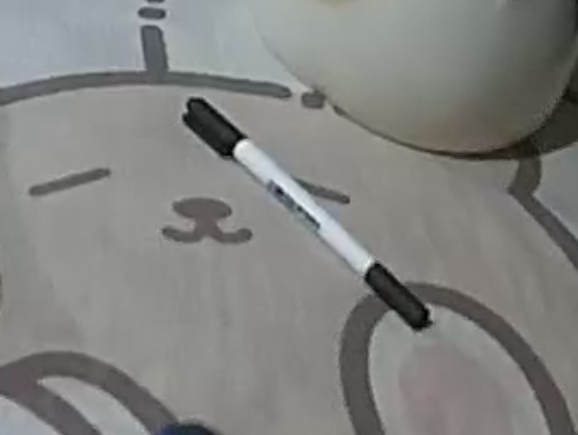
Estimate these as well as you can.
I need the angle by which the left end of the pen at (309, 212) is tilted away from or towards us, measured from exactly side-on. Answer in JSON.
{"direction": "away", "degrees": 30}
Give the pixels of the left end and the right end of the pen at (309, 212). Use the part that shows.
(188, 101) and (427, 325)
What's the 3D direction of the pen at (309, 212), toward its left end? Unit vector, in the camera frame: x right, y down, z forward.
x=-0.64, y=-0.58, z=0.50
